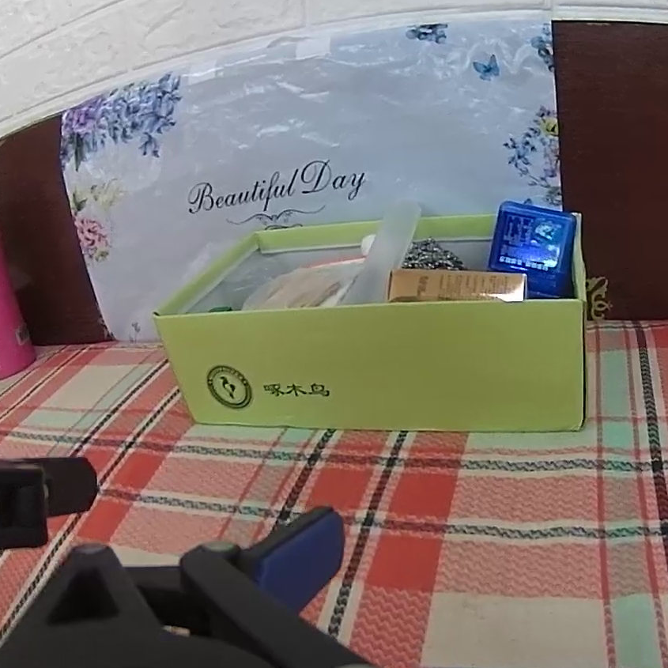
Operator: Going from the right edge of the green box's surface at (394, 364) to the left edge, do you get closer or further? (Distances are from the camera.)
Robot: Further
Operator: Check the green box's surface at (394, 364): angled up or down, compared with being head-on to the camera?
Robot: Down
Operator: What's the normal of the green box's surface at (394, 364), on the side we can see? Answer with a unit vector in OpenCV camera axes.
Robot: (-0.33, 0.50, -0.80)
